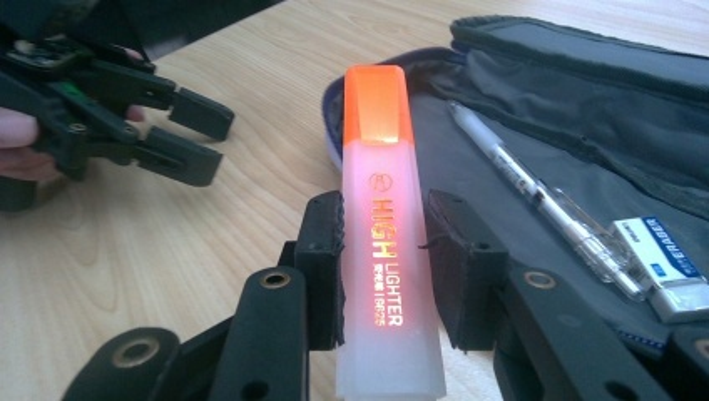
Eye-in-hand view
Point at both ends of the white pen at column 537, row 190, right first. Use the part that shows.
column 647, row 297 and column 448, row 103
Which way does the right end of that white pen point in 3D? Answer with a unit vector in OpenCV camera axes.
[0.39, 0.69, -0.60]
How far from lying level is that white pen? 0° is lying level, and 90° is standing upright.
4 degrees
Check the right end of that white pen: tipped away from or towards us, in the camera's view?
towards us
